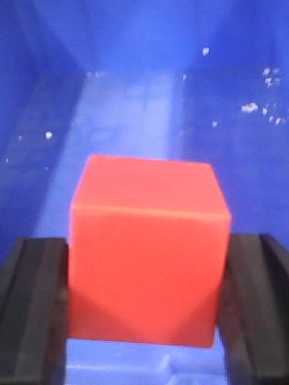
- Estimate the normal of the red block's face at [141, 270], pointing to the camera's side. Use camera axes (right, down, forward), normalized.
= x=-0.02, y=0.47, z=-0.88
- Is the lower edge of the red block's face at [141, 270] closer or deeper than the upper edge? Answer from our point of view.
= Deeper
